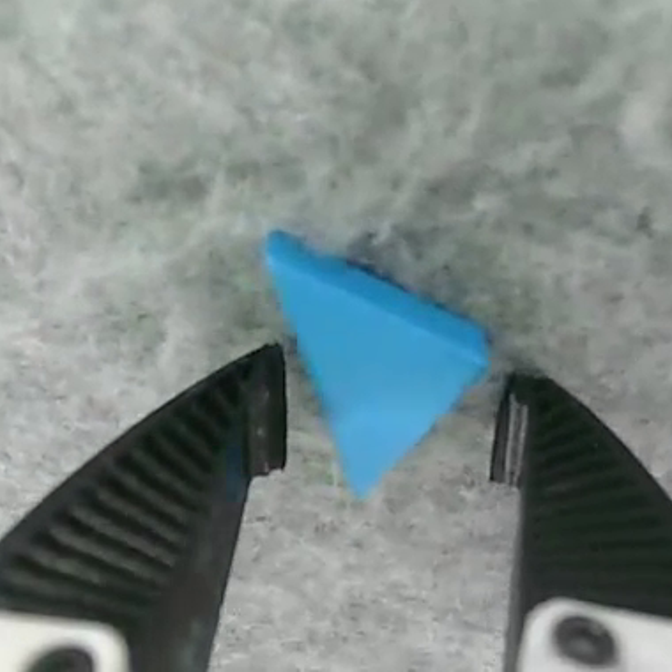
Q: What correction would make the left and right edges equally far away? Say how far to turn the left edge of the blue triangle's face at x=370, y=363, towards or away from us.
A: Turn it towards us by 6 deg
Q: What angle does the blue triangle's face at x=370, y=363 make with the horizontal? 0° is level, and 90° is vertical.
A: 8 deg
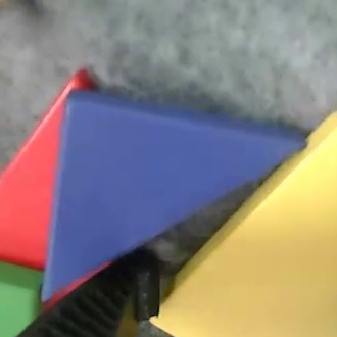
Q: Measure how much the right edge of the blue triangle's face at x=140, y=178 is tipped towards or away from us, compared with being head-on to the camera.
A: Towards by 5 deg
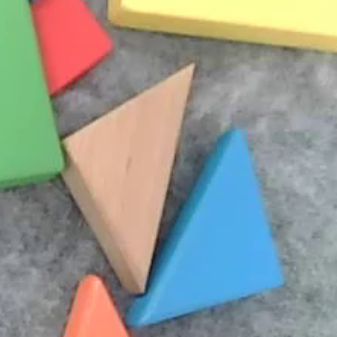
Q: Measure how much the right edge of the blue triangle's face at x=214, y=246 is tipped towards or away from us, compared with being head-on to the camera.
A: Away by 33 deg
